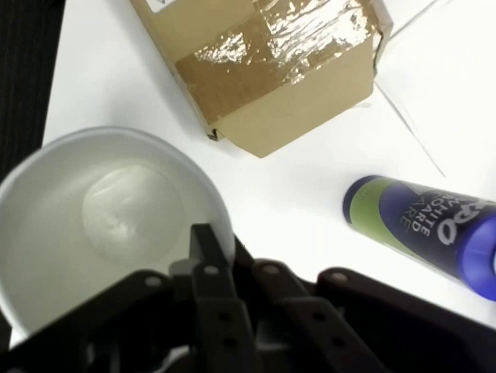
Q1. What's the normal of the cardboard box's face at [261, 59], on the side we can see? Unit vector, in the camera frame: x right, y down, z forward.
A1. (0.15, 0.25, -0.96)

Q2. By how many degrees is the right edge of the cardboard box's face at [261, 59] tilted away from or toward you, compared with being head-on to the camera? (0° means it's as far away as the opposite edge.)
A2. 10° away

